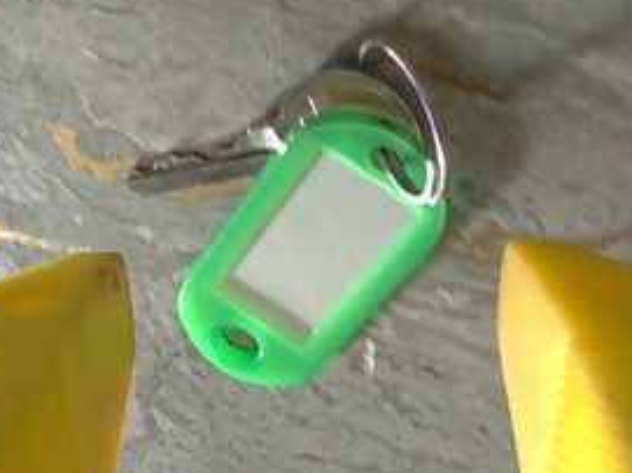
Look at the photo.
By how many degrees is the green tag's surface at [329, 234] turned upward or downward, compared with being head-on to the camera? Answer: 39 deg down
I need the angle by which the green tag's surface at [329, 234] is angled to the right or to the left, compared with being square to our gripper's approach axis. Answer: 18 deg left
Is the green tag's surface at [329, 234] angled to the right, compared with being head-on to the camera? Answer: nope
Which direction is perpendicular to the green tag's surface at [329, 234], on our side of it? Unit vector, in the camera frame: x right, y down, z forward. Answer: x=-0.30, y=0.61, z=-0.74
